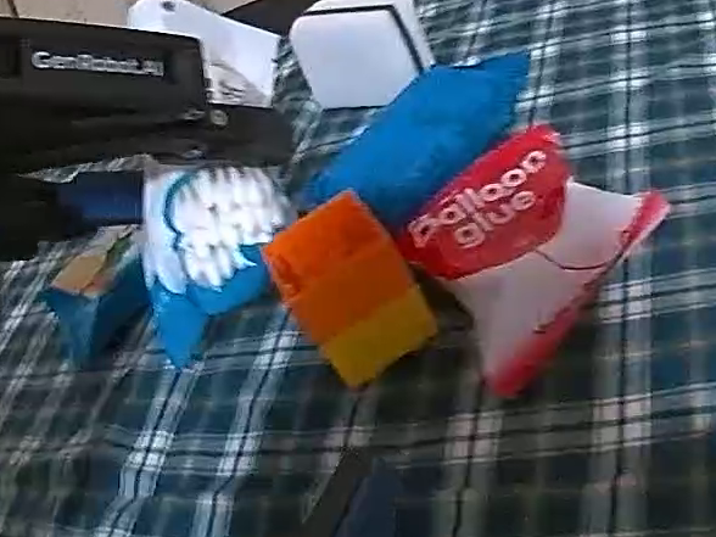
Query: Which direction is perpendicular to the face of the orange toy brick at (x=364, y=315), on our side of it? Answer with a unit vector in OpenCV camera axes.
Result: (0.16, 0.46, -0.88)
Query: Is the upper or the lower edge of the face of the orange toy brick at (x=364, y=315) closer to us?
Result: The upper edge
